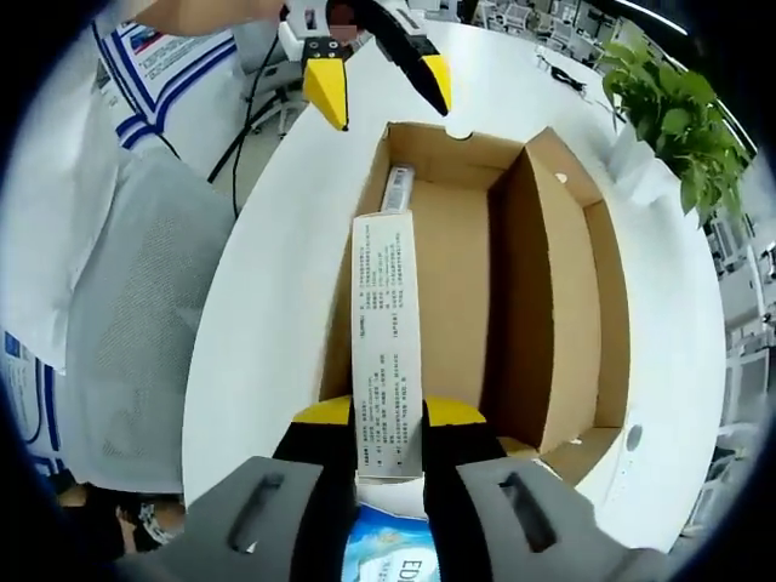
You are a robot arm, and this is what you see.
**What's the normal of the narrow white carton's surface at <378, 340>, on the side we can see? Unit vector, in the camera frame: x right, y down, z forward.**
[-0.06, -0.26, -0.96]

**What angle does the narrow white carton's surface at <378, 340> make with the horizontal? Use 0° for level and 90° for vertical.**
4°

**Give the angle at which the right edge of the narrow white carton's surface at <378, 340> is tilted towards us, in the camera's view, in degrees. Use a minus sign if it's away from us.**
6

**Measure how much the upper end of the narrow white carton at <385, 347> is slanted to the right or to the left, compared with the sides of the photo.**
To the left by 2°

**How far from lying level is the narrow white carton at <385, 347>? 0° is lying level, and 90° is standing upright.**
4°

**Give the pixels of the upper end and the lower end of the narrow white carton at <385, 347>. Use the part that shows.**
<380, 213> and <391, 479>

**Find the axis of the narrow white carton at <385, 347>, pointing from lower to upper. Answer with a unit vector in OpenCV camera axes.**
[-0.04, -0.97, 0.26]

